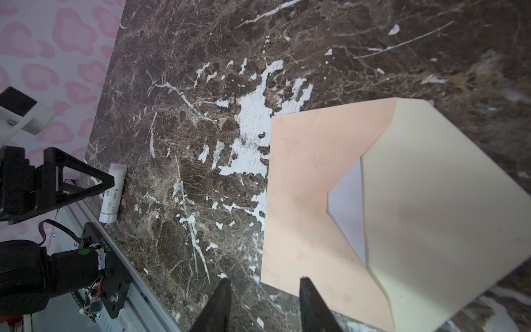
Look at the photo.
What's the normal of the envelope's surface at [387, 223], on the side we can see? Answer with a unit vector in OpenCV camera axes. x=-0.49, y=-0.11, z=-0.87
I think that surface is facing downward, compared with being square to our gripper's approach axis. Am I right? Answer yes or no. No
